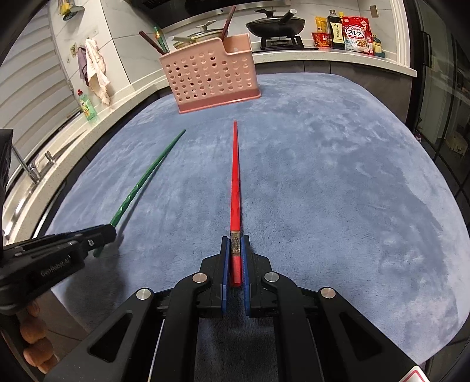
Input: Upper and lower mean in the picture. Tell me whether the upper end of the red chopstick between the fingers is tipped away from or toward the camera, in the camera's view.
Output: Away
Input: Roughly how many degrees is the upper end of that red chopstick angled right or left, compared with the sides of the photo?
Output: 0°
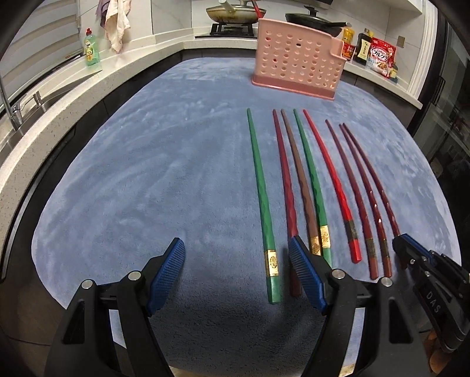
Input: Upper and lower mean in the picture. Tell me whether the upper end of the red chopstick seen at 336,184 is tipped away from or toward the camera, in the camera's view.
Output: Away
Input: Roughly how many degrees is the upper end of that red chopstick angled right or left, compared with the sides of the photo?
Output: 19° left
